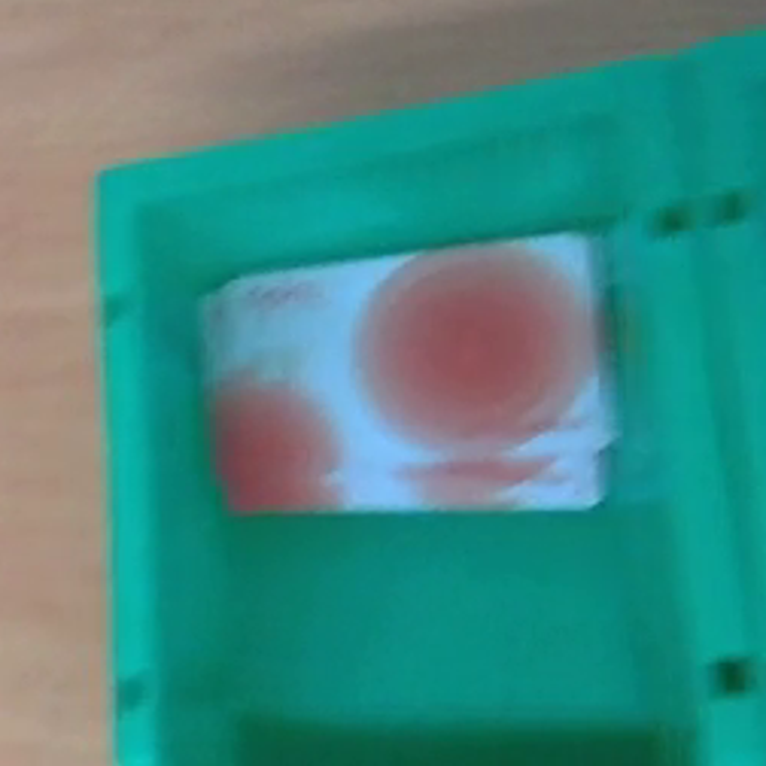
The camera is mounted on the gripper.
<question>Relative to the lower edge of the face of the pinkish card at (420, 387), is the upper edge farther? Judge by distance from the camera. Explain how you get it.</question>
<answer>Normal (right, down, forward): (-0.08, -0.17, -0.98)
Result: yes</answer>
